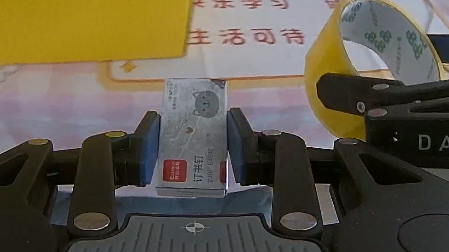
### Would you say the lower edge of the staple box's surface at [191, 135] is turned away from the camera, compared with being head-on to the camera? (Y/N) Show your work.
Normal (right, down, forward): (0.08, -0.43, -0.90)
Result: N

